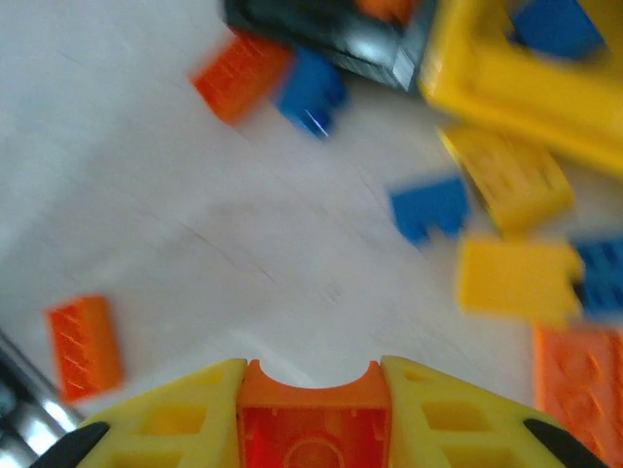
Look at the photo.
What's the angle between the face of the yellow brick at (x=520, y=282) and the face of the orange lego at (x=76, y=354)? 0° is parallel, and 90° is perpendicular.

5°.

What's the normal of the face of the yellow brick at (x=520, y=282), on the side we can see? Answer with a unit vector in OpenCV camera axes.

(-0.33, -0.09, -0.94)

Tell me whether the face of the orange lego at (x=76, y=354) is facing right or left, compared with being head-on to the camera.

Left.

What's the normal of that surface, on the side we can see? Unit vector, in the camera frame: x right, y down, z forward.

(-0.25, -0.10, -0.96)

